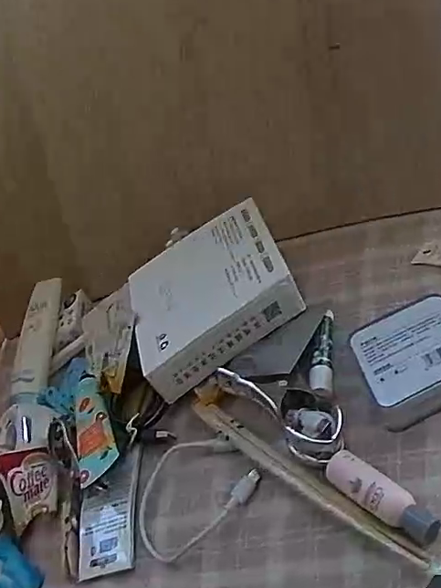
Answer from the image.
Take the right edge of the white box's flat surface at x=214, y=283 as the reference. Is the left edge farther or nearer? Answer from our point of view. farther
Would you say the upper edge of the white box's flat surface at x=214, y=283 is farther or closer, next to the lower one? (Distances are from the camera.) farther
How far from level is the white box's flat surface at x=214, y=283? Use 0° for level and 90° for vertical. 3 degrees
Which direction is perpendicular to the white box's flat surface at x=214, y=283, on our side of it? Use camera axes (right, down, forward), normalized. x=-0.46, y=-0.66, z=-0.60
